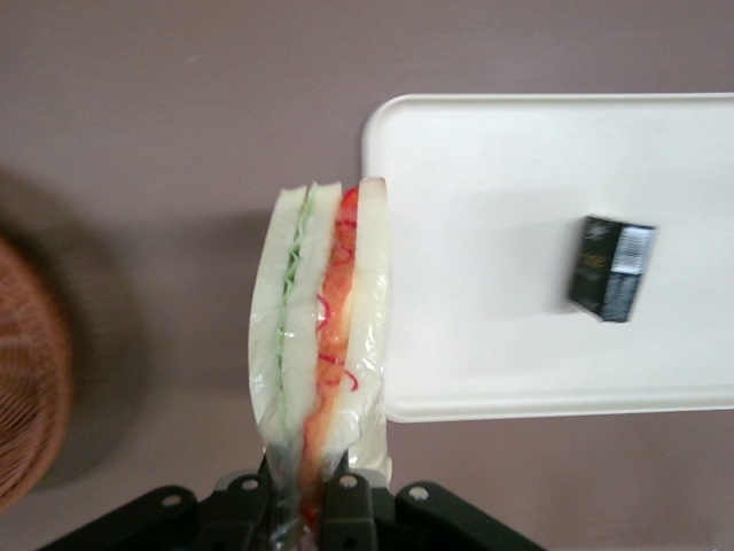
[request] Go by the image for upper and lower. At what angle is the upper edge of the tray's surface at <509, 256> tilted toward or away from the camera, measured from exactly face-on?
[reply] Toward the camera by 12 degrees
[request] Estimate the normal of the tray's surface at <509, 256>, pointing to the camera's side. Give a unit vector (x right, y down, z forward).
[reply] x=0.03, y=0.24, z=-0.97
